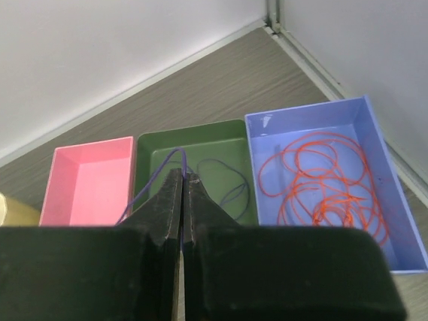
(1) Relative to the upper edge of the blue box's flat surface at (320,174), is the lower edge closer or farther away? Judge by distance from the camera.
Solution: Closer.
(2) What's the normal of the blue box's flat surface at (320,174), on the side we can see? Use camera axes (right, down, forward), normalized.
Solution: [-0.19, -0.40, -0.90]
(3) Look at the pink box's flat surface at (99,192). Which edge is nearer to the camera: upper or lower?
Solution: The lower edge.
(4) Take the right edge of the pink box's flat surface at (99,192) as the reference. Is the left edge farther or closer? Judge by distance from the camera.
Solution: Farther.
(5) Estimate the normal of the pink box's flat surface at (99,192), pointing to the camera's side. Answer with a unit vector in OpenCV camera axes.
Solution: [-0.19, -0.39, -0.90]
